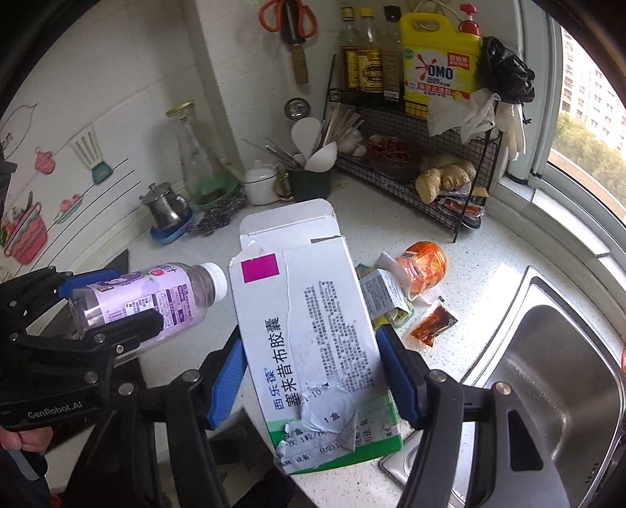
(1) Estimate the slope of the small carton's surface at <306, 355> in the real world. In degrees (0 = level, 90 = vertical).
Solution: 21°.
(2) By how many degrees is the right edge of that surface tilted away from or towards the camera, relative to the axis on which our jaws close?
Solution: Towards the camera by 5°.
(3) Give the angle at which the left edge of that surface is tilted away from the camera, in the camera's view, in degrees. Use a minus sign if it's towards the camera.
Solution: 7
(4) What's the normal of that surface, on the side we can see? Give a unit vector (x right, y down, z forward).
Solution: [-0.09, -0.38, -0.92]
